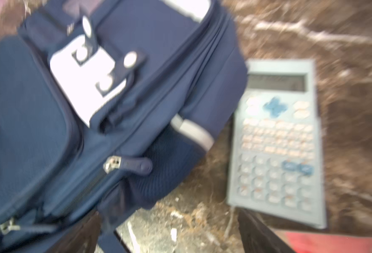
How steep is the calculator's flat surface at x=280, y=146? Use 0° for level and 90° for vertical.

1 deg

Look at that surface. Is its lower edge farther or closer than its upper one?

closer

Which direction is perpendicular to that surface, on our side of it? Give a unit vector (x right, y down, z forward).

(-0.10, -0.30, -0.95)

